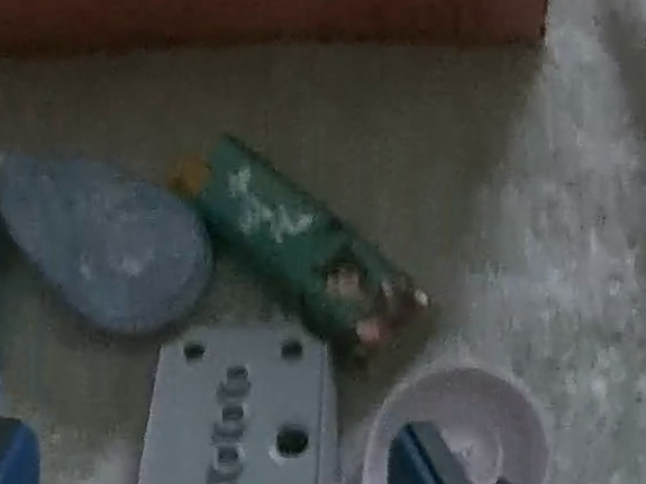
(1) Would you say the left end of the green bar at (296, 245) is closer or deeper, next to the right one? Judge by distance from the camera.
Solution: deeper
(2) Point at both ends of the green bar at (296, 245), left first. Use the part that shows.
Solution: (195, 153) and (396, 339)
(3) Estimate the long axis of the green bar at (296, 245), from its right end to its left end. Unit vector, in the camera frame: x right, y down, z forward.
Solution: x=-0.67, y=-0.60, z=0.44
